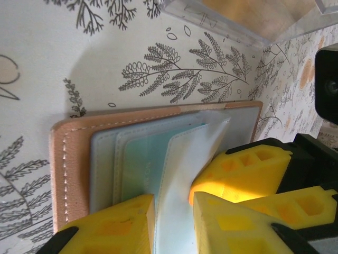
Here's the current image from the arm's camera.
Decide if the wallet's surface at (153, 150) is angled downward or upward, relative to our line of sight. Down.
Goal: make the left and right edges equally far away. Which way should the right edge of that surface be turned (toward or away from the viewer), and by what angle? Turn it 45 degrees toward the viewer.
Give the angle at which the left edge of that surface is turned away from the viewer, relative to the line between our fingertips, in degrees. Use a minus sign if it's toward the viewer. -47
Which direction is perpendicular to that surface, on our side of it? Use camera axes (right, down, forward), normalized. [0.72, 0.26, -0.65]
